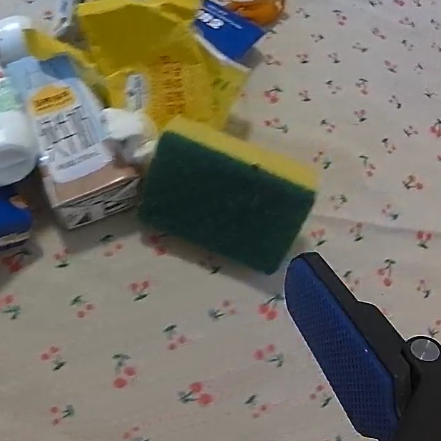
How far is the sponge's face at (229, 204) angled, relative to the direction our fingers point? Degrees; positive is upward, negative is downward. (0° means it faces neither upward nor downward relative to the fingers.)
-11
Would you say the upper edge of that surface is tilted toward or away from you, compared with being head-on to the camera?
toward
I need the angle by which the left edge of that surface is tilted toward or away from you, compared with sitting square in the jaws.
25 degrees away
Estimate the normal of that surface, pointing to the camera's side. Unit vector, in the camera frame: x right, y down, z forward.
(-0.20, 0.55, -0.81)
